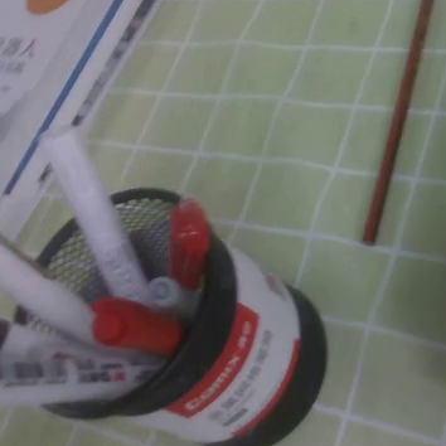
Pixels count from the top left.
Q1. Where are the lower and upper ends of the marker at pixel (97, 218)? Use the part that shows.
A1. (137, 305) and (56, 128)

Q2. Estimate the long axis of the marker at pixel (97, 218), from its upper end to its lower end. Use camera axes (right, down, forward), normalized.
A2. [0.31, 0.83, 0.46]

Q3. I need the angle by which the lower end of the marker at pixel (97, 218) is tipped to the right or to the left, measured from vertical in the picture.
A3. right by 25 deg

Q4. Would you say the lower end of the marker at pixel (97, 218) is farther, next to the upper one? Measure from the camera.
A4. yes

